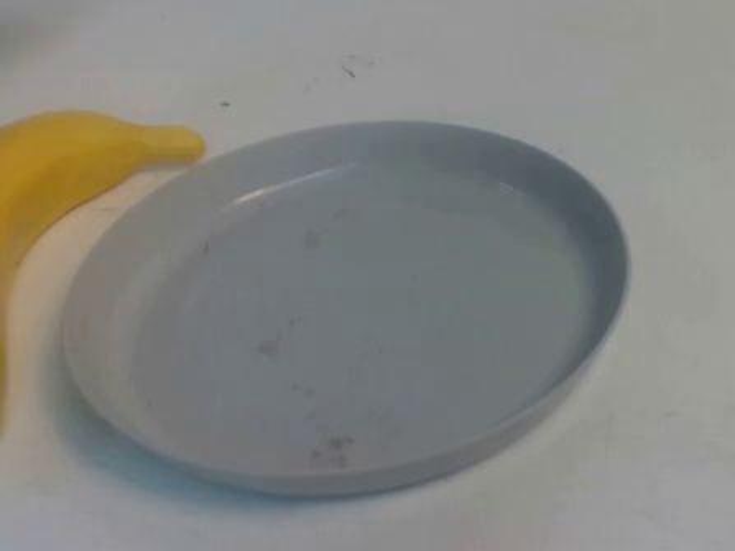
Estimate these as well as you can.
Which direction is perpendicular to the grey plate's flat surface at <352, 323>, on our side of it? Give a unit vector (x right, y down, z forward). x=-0.11, y=-0.76, z=-0.64
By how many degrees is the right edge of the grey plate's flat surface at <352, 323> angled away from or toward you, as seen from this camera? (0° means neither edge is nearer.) Toward by 10°
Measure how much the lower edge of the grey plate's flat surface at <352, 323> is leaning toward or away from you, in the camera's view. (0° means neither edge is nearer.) Toward by 47°
